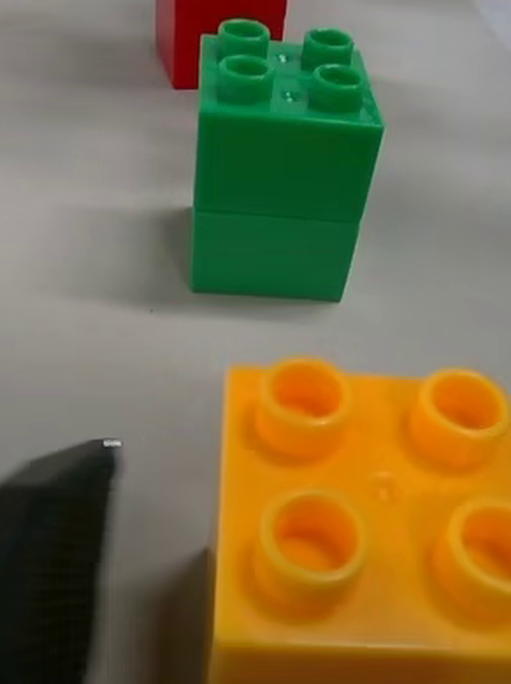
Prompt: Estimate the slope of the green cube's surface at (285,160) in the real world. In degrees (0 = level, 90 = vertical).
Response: 85 degrees.

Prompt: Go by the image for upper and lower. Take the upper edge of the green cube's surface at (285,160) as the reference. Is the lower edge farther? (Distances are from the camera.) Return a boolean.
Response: True

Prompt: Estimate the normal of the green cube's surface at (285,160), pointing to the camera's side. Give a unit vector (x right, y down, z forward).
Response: (0.04, 0.62, -0.78)

